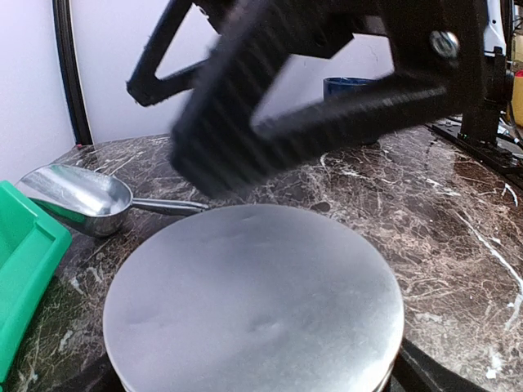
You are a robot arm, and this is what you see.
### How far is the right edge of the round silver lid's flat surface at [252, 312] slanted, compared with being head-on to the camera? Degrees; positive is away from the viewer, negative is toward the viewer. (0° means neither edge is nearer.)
-4

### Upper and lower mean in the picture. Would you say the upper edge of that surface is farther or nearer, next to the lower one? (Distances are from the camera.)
farther

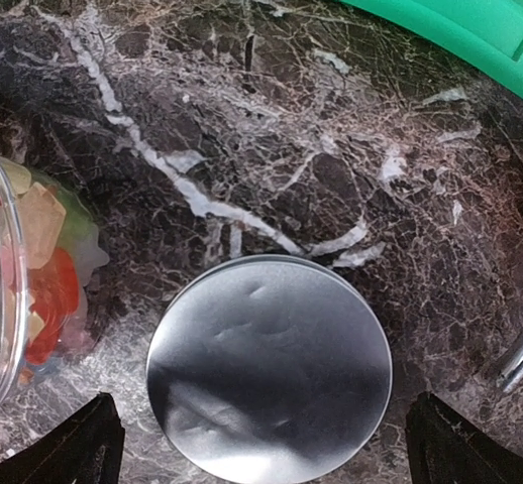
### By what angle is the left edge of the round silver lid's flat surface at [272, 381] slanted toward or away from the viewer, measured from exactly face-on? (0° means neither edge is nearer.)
2 degrees toward the viewer

